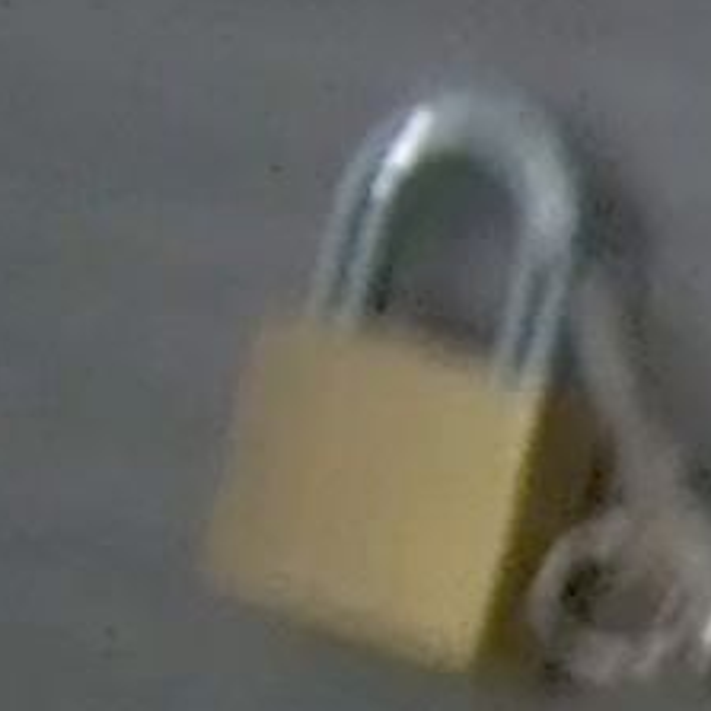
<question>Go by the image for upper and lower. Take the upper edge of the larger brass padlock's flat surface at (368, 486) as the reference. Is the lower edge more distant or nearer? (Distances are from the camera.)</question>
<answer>nearer</answer>
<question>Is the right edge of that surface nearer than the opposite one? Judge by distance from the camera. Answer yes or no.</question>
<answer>yes</answer>
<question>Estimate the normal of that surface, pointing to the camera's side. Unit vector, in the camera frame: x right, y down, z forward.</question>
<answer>x=-0.75, y=-0.36, z=-0.55</answer>
